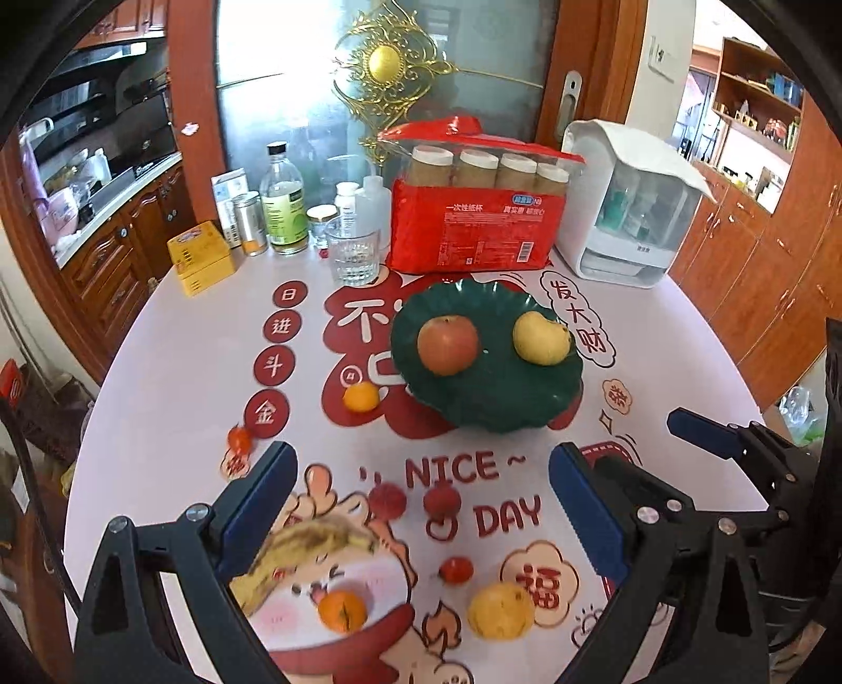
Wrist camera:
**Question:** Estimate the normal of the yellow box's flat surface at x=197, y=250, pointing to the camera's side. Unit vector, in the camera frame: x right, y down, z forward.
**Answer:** (0.09, -0.68, -0.73)

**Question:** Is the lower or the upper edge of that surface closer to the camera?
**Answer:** Lower

